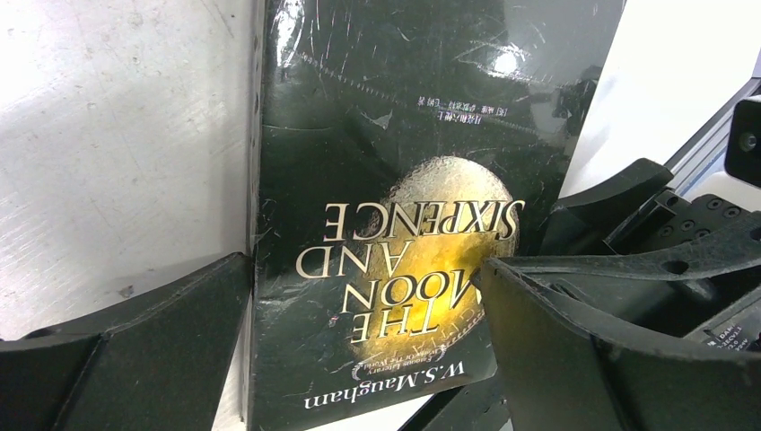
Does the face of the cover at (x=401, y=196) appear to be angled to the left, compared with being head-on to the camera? No.
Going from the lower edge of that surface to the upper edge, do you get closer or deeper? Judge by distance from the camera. Closer.
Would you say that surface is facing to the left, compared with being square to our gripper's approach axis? No.
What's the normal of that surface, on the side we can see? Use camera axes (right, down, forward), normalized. (0.43, 0.38, -0.82)
